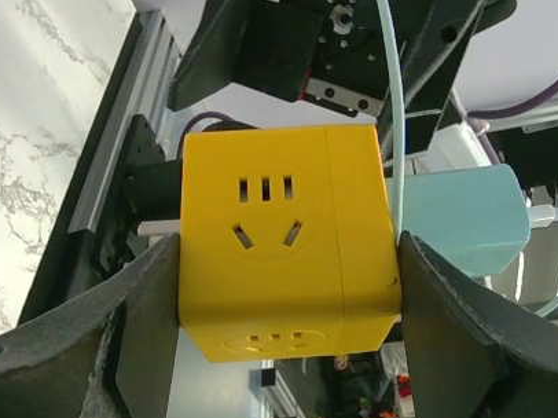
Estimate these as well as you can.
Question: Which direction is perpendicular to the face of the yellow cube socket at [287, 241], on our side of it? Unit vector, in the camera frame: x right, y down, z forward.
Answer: [-0.03, -0.43, -0.90]

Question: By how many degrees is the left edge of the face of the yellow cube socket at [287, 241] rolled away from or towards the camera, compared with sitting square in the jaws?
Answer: 0°

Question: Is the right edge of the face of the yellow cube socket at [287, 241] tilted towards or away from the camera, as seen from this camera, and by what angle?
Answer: 1° towards

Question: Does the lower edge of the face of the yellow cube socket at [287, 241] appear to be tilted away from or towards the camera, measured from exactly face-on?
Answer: towards

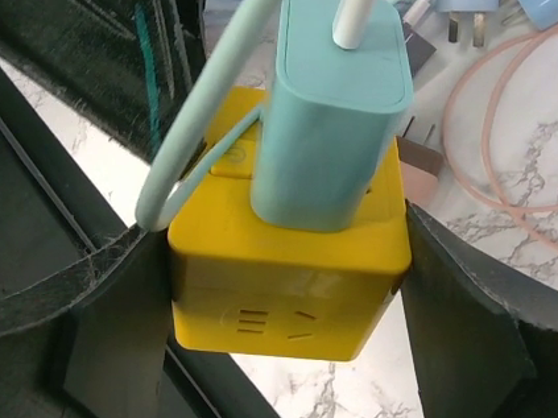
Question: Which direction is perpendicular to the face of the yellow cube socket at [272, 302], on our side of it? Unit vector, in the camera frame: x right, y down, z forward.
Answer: [-0.03, 0.78, -0.62]

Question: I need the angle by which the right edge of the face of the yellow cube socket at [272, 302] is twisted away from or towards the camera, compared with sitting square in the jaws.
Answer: 1° towards

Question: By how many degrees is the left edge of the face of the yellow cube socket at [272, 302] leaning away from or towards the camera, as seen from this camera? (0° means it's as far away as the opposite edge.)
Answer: 4° away

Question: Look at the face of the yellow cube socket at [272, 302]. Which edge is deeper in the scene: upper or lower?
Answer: lower

